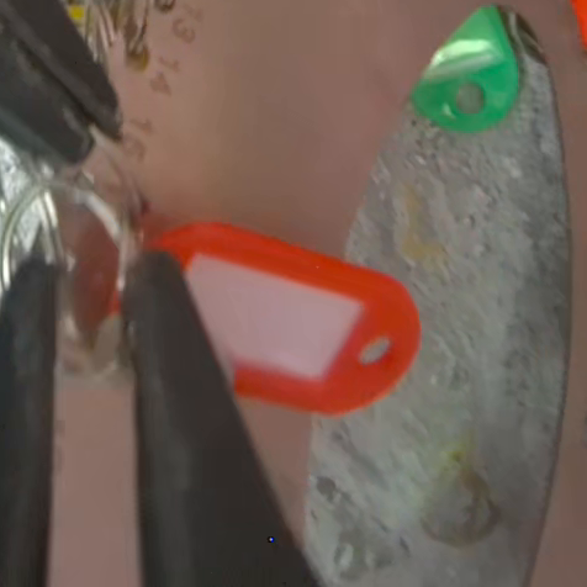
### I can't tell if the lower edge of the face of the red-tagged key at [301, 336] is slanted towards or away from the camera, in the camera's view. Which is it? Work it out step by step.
Normal (right, down, forward): (0.42, 0.60, -0.68)
Result: away from the camera

